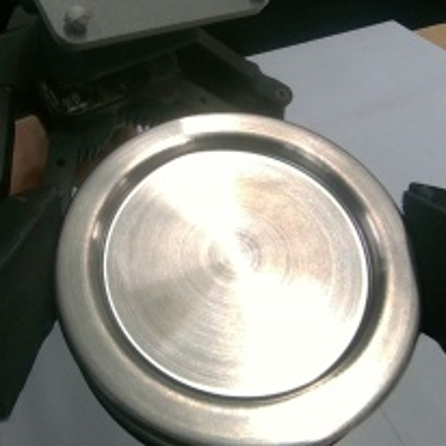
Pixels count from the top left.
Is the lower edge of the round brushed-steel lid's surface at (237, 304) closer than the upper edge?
yes

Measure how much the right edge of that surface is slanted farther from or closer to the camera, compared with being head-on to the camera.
farther by 5°

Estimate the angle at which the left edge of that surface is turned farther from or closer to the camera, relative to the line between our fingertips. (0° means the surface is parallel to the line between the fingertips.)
farther by 1°

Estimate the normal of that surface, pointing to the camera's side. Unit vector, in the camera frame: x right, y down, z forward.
x=0.05, y=-0.57, z=-0.82

